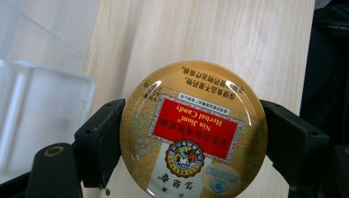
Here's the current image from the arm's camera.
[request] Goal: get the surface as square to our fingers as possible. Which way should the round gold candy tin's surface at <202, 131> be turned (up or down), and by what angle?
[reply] turn it down by 18 degrees
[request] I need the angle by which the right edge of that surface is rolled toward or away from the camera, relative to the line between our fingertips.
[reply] toward by 1 degree
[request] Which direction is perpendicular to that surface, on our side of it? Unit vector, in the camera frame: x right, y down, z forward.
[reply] [-0.02, -0.01, -1.00]
